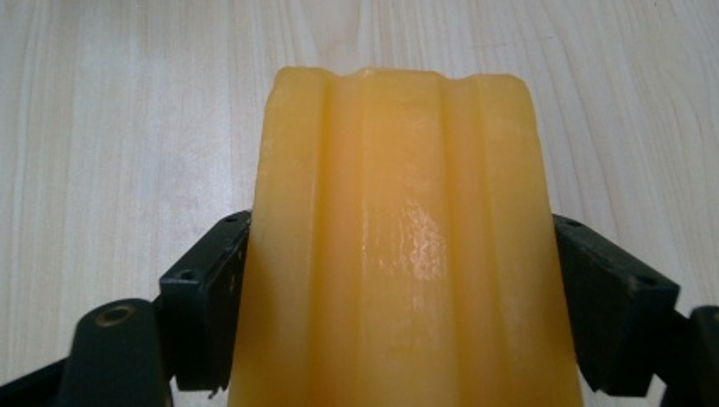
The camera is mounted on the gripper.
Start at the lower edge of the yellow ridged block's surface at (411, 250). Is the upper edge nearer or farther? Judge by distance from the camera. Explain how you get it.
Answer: Normal (right, down, forward): x=-0.01, y=-0.29, z=-0.96
Result: farther
